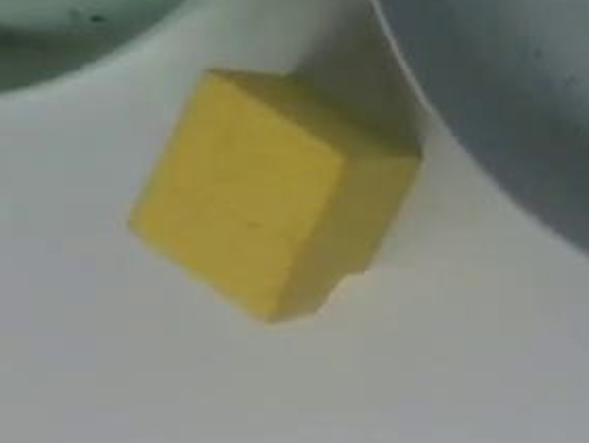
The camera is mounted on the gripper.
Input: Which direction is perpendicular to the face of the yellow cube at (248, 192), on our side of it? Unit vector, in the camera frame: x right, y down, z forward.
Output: x=-0.45, y=0.03, z=-0.89
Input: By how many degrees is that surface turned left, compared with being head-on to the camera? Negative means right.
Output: 28
